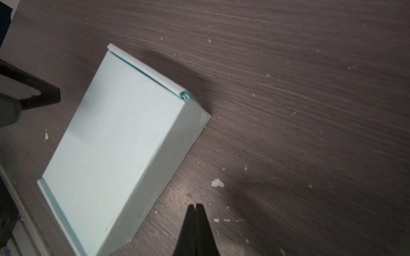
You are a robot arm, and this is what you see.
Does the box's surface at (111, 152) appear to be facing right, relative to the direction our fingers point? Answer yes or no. no
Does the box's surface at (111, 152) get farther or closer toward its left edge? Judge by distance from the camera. farther
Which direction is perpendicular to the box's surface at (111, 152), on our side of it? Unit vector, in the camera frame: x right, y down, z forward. (-0.29, -0.15, -0.94)
